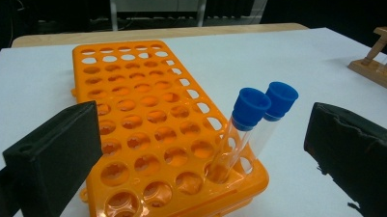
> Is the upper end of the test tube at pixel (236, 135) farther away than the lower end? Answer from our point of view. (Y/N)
N
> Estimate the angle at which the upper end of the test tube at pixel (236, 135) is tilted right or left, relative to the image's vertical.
Right by 25°.
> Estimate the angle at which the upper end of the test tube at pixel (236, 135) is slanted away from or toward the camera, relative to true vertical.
Toward by 3°.
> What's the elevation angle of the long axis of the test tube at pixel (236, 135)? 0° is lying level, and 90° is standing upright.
87°.
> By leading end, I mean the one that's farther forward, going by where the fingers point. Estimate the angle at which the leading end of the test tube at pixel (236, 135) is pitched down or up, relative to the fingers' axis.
Down by 64°.
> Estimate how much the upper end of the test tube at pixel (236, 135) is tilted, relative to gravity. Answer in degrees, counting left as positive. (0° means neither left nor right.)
-1
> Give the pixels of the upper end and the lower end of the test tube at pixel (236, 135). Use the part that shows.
(257, 90) and (214, 182)
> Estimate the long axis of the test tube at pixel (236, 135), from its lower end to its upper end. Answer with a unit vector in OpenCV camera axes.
[0.15, -0.70, -0.70]
